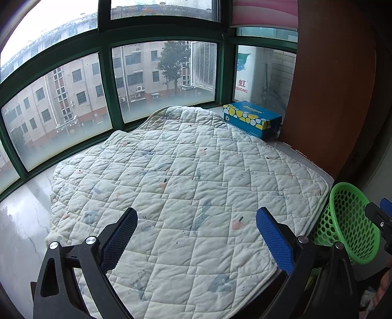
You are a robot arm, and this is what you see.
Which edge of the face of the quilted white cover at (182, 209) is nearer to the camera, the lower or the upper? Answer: lower
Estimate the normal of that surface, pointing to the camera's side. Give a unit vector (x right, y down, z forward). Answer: [-0.01, -0.78, -0.63]
